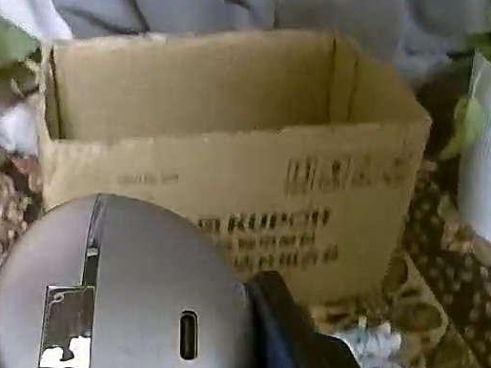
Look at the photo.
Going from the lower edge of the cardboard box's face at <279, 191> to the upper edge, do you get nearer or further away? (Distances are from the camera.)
Nearer.
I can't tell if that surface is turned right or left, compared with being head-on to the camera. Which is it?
Right.
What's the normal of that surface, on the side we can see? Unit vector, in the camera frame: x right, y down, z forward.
[0.24, 0.59, -0.77]
